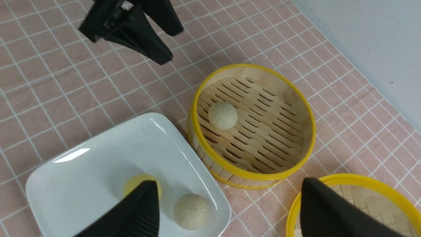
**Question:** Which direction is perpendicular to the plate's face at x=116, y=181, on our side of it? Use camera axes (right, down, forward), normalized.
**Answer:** (0.20, -0.48, -0.85)

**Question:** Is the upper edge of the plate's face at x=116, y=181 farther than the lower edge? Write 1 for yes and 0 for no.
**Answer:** 1

